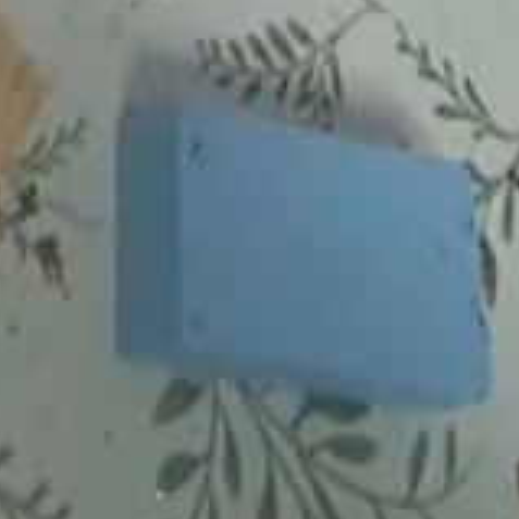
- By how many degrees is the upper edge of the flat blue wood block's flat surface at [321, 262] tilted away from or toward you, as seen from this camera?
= 11° away
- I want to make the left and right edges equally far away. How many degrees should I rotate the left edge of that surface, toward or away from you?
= Turn it 42° away from me
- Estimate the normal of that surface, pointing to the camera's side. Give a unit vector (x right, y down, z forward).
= x=0.65, y=-0.13, z=-0.75
